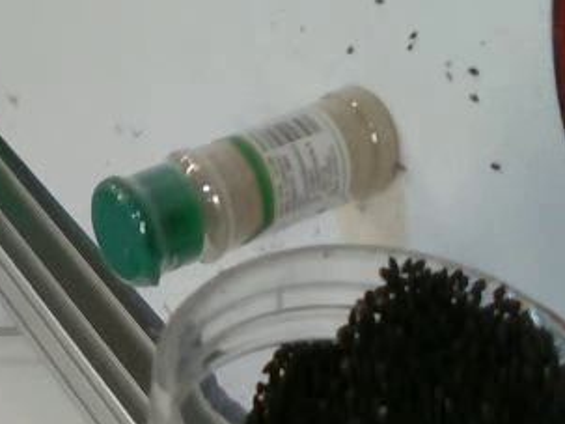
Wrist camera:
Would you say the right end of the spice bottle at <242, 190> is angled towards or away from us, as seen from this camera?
away

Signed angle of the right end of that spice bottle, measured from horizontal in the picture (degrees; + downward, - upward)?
-23

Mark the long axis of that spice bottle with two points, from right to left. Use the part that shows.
<393, 126> and <101, 250>

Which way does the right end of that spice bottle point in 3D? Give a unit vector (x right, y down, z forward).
(0.76, -0.32, 0.56)

